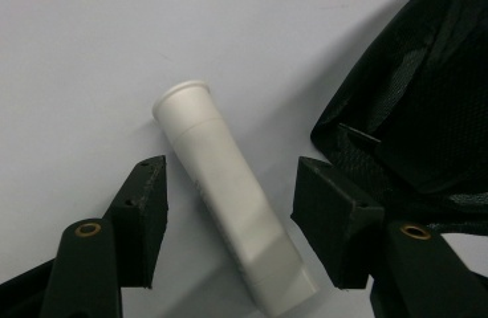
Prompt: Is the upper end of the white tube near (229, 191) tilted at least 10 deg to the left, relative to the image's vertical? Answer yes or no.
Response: Yes.

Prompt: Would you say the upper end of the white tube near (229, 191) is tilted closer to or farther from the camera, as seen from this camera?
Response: Farther.

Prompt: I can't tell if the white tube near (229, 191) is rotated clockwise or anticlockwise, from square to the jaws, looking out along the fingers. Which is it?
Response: Anticlockwise.

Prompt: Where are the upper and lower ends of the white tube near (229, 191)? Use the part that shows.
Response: (170, 88) and (294, 306)

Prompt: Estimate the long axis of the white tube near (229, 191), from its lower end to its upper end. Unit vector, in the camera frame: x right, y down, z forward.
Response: x=-0.50, y=-0.84, z=0.22

